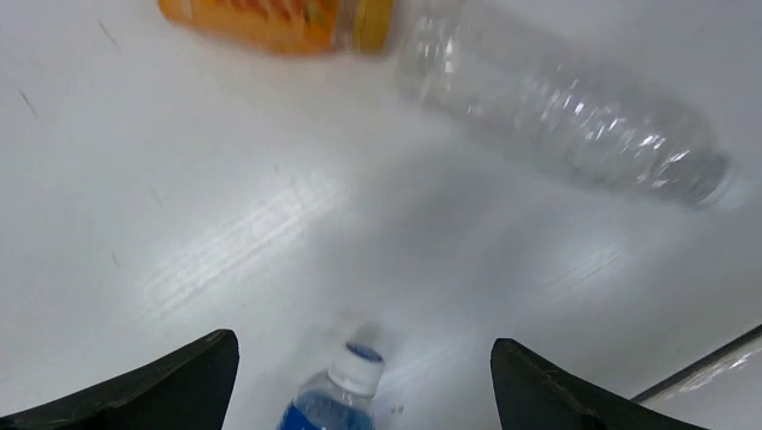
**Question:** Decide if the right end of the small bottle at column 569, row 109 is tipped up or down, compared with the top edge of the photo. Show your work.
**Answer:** Ends: right column 747, row 194; left column 409, row 34
Result: down

